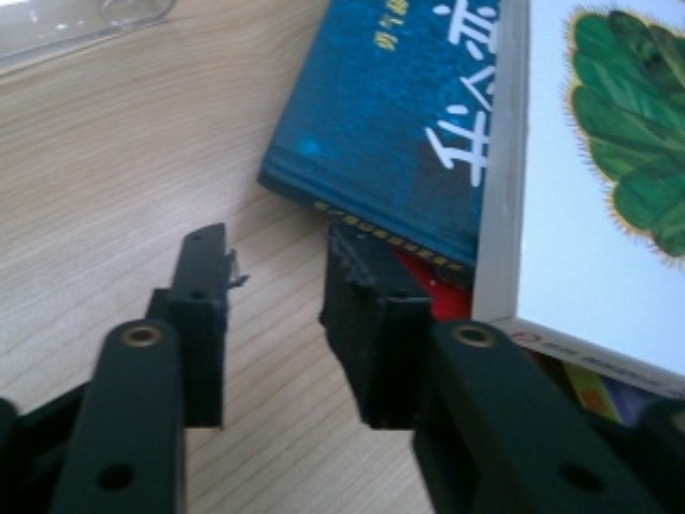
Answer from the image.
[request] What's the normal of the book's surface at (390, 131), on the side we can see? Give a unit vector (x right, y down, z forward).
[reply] [0.40, -0.32, -0.86]
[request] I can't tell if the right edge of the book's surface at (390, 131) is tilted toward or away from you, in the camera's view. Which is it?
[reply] away
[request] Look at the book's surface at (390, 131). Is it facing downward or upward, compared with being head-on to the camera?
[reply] up
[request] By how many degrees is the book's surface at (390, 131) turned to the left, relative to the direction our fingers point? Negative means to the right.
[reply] -13
